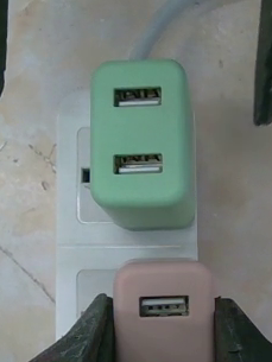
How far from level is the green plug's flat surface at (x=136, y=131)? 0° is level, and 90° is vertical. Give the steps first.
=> Normal (right, down, forward): x=-0.12, y=-0.22, z=-0.97
Up: x=-0.02, y=-0.19, z=-0.98
Result: 6°.
